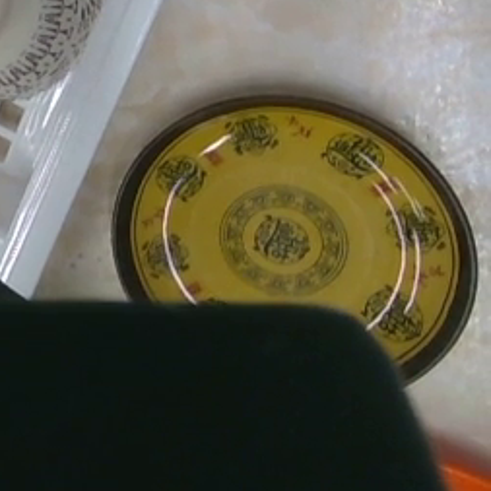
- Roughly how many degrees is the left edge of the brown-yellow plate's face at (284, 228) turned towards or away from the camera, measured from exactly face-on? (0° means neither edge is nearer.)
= 0 degrees
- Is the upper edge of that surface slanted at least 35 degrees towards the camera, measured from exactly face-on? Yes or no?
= No
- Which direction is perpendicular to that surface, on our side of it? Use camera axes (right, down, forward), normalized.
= x=-0.04, y=0.36, z=-0.93
